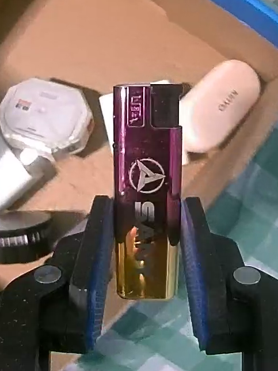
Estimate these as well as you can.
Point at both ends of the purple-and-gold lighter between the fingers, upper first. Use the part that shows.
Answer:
(147,84) and (145,299)
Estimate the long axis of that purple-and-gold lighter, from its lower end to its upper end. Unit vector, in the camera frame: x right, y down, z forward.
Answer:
x=0.00, y=-0.98, z=-0.22
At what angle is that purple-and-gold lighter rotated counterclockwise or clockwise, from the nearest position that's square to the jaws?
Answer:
0°.
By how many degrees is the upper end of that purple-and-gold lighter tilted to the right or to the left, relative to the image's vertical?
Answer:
0°.
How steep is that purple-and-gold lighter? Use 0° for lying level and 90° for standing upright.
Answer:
4°.
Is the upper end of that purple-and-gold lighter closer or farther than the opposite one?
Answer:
Closer.
